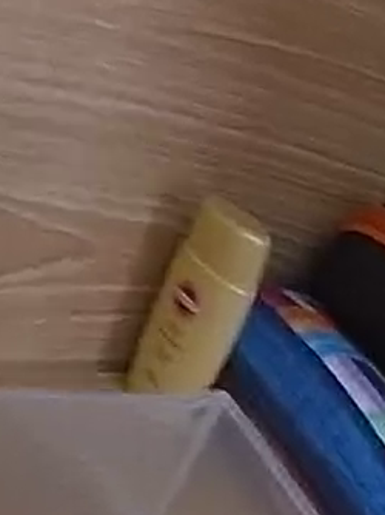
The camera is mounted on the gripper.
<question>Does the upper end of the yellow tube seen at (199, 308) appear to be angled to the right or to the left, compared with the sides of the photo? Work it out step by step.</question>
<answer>Ends: upper (241, 209); lower (153, 406)
Result: To the right.</answer>
